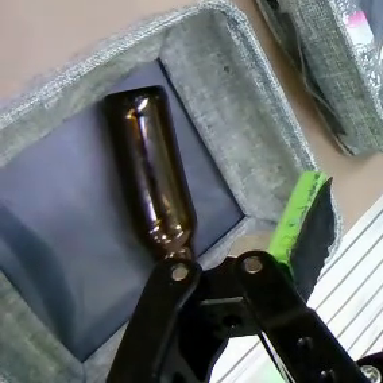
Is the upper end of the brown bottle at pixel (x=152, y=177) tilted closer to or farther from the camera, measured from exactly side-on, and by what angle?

14 deg closer

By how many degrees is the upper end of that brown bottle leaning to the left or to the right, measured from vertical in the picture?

16 deg left

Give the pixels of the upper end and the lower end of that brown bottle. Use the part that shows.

(x=130, y=90) and (x=179, y=262)

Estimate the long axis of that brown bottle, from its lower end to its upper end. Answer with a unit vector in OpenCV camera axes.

x=-0.25, y=-0.93, z=-0.28

